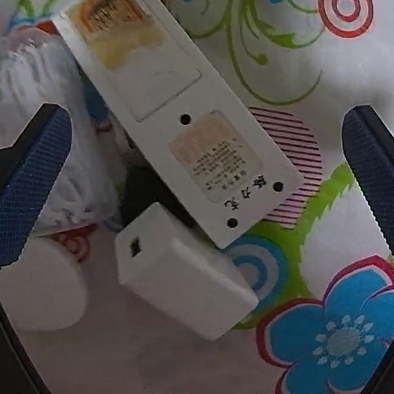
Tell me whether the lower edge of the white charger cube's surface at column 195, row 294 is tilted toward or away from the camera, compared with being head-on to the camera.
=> Away.
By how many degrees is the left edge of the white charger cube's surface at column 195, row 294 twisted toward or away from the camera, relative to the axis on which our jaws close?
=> 7° toward.
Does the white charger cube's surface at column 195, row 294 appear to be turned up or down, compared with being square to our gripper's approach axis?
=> Up.
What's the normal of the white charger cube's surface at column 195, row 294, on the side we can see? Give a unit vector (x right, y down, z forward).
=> x=0.10, y=0.32, z=-0.94
